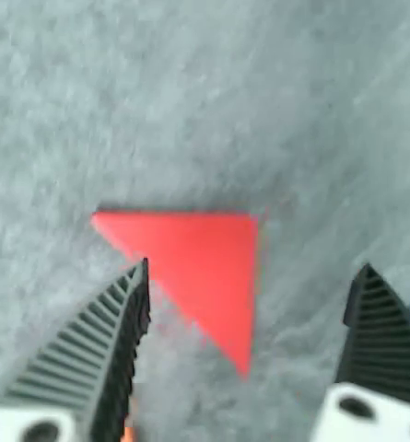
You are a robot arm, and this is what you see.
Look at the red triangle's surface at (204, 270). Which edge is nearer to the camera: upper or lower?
The upper edge.

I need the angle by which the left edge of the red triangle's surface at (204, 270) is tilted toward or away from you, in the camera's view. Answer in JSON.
{"direction": "toward", "degrees": 11}

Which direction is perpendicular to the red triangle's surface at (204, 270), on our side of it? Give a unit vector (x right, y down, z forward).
(0.19, 0.15, -0.97)

